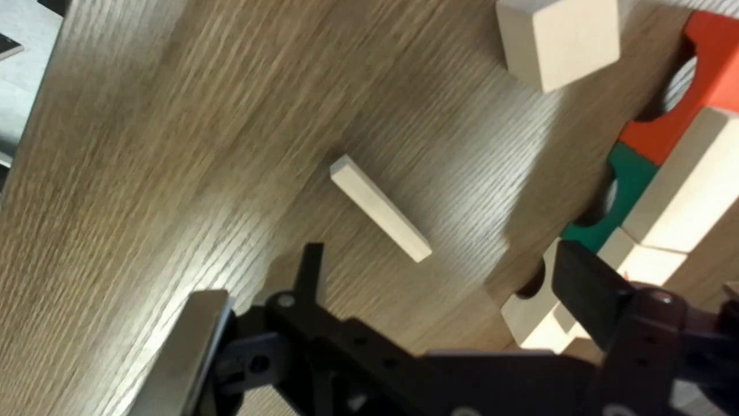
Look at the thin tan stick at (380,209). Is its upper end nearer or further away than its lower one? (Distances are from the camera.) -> nearer
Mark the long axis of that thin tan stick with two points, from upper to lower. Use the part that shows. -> (334,162) and (427,258)
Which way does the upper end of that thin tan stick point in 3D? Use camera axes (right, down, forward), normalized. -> x=-0.61, y=-0.62, z=-0.50
